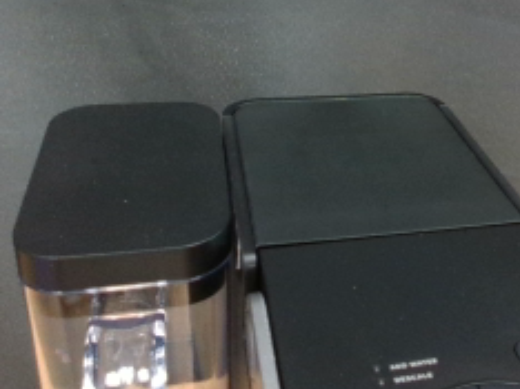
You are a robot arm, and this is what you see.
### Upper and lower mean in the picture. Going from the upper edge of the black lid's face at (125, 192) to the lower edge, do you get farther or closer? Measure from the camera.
Closer.

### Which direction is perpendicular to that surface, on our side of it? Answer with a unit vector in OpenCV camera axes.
(0.00, -0.83, -0.56)

